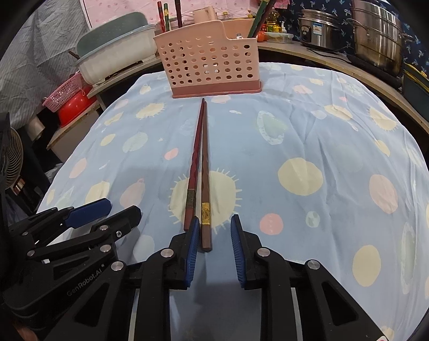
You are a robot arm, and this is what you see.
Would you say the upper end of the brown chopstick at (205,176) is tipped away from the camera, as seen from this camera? yes
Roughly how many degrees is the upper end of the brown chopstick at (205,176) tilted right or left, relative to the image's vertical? 1 degree left
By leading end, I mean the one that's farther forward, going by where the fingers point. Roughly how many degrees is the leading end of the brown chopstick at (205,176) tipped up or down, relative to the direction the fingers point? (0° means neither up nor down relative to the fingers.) 35 degrees up
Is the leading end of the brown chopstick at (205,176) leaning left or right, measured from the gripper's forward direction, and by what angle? 3 degrees left
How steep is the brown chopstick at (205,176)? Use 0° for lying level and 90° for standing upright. 1 degree
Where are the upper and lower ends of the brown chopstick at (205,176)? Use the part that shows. (205,101) and (206,251)
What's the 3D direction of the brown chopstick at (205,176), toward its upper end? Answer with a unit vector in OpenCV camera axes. (-0.04, -0.73, 0.68)
